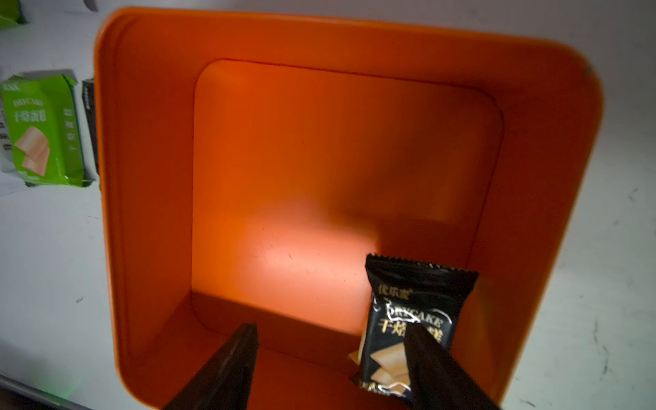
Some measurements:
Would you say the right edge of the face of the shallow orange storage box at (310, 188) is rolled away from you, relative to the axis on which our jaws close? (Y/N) N
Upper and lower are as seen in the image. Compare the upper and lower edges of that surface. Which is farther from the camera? Lower.
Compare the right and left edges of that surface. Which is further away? Left.
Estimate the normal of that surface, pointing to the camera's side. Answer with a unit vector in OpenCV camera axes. x=-0.18, y=0.20, z=-0.96
